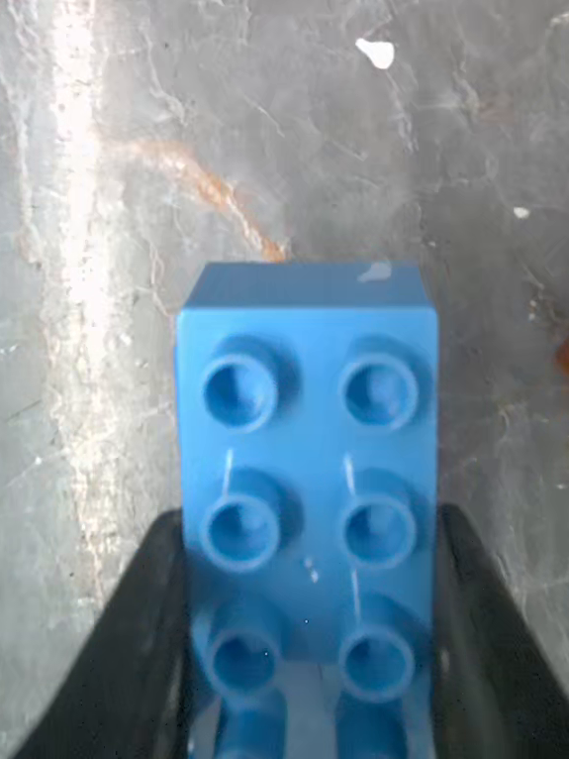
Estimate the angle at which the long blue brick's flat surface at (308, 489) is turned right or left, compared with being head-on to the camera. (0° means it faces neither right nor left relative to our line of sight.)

5 degrees left

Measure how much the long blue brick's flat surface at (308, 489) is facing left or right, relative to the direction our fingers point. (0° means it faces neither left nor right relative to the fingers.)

5 degrees left

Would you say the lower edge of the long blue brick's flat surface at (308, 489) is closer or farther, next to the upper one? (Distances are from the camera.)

Farther

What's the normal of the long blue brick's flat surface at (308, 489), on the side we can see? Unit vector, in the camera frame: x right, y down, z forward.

[-0.11, 0.30, -0.95]

